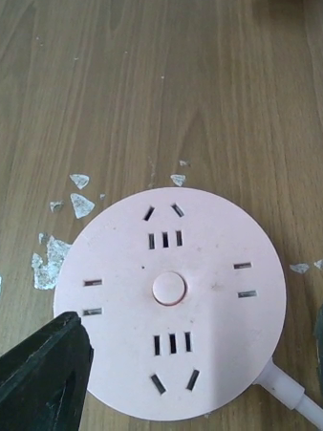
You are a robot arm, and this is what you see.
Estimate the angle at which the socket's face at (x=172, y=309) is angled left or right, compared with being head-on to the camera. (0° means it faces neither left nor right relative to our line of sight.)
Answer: Left by 6°
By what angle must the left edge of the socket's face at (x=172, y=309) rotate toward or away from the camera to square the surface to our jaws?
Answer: Turn it toward the camera by 1°
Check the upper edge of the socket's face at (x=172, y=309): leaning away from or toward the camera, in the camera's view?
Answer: Away
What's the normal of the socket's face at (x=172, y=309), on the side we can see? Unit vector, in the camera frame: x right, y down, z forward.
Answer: (-0.13, -0.43, -0.89)
